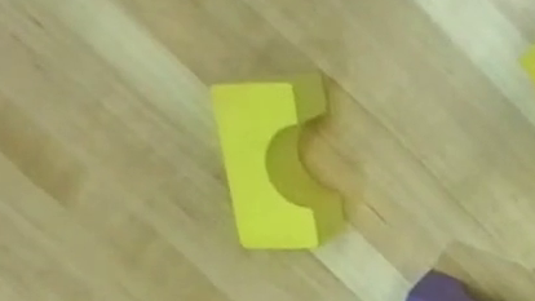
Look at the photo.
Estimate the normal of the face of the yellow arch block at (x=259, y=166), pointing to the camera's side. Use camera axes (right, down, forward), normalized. (-0.41, 0.20, -0.89)
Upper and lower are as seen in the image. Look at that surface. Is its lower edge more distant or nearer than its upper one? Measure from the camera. More distant.
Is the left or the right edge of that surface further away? Left.
